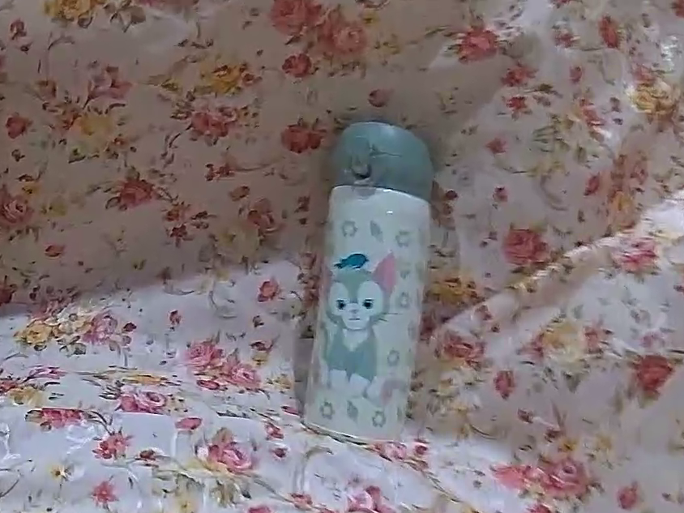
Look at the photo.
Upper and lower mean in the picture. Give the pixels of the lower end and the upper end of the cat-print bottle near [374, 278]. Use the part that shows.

[349, 435] and [386, 123]

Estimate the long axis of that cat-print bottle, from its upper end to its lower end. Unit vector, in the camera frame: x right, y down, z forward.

x=-0.14, y=0.99, z=-0.07

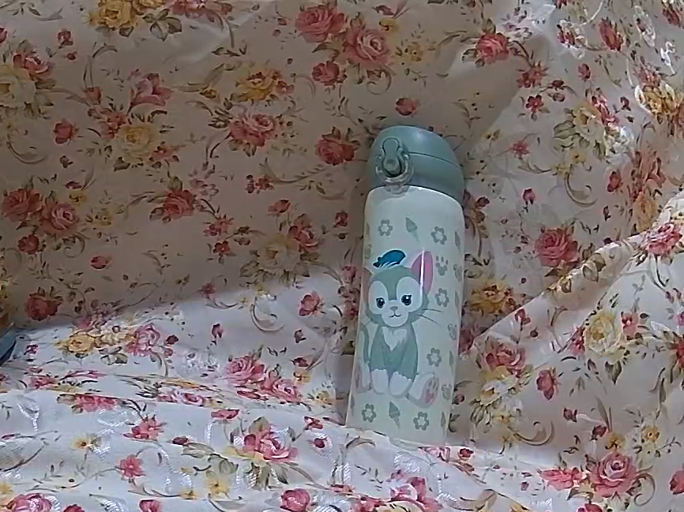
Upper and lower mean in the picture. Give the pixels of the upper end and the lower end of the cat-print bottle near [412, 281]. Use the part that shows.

[416, 127] and [392, 436]

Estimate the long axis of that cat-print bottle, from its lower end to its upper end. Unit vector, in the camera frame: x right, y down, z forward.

x=0.12, y=-0.97, z=0.20

